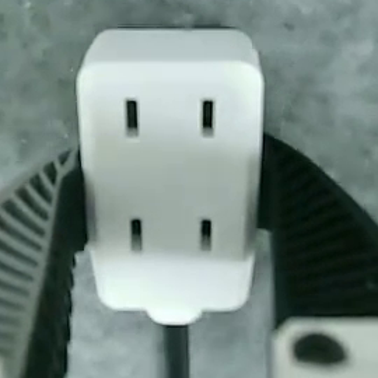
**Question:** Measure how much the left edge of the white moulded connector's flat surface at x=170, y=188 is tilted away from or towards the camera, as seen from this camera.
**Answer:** 6° away

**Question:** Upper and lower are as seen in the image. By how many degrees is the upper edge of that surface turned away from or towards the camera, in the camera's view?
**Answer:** 33° towards

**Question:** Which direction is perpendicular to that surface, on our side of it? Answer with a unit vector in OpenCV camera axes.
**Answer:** [-0.06, 0.54, -0.84]

